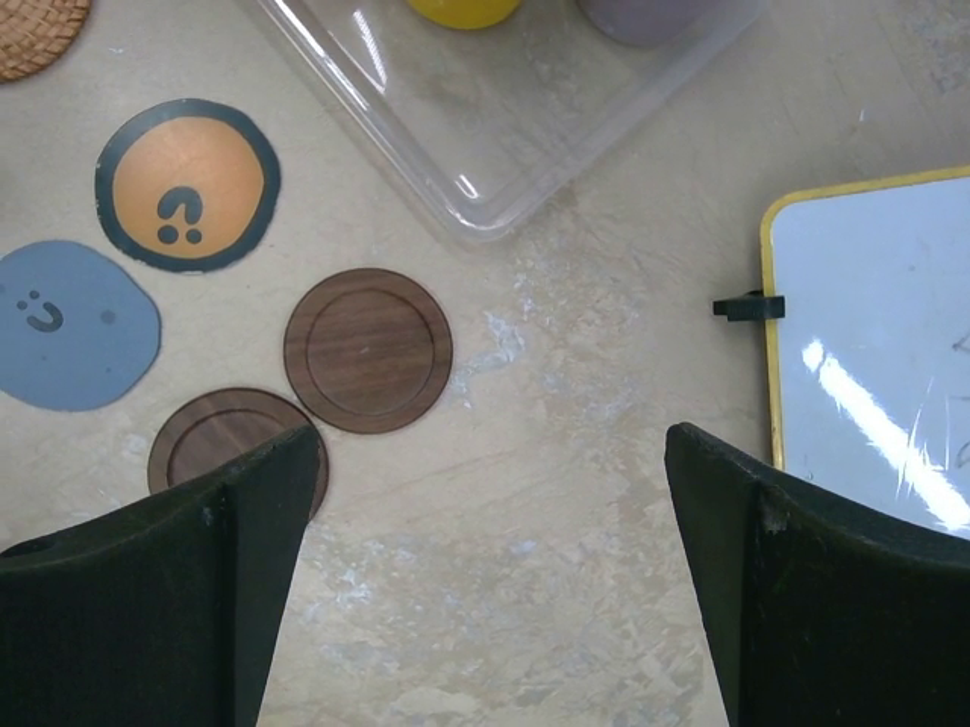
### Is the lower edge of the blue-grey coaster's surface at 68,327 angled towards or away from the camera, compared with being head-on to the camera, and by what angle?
away from the camera by 1°

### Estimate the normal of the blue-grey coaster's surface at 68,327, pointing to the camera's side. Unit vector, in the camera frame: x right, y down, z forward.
(0.20, 0.07, -0.98)

